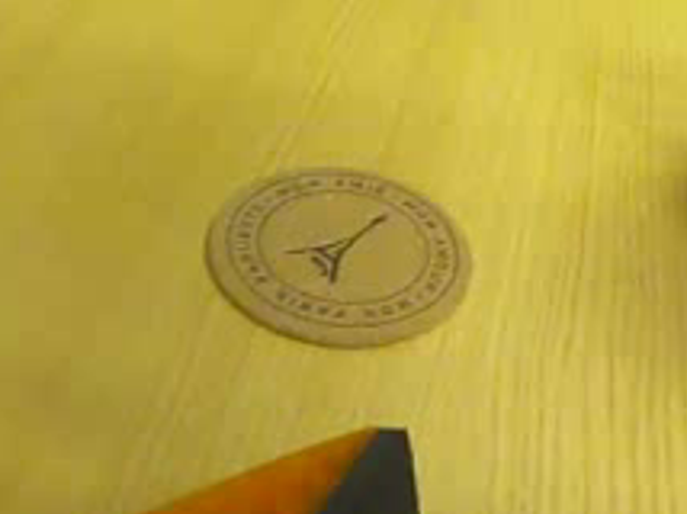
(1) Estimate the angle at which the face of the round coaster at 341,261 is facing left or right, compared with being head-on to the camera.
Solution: right by 6°
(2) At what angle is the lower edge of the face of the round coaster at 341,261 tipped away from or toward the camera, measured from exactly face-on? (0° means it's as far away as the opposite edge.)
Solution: toward the camera by 41°
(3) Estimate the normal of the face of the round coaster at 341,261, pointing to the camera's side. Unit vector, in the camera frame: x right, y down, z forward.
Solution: (0.08, -0.66, -0.75)
